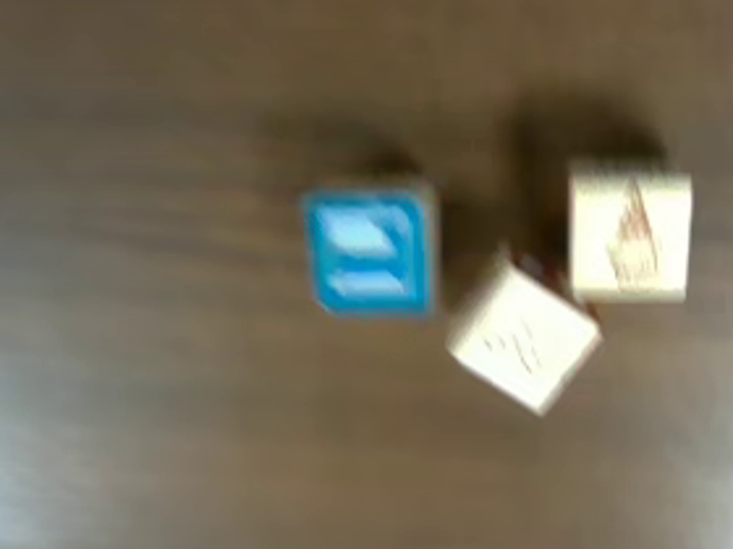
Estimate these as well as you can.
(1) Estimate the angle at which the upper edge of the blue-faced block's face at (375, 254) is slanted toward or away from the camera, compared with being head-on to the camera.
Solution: 18 degrees toward.
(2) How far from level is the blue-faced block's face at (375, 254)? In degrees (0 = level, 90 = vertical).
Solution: 4 degrees.
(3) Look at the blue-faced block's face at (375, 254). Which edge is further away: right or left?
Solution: Left.
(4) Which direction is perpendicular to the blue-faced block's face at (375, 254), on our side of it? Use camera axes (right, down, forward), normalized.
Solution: [-0.15, 0.33, -0.93]
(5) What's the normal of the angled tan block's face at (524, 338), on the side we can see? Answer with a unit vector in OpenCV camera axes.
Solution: [-0.21, 0.30, -0.93]
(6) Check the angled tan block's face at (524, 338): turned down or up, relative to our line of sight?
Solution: Down.
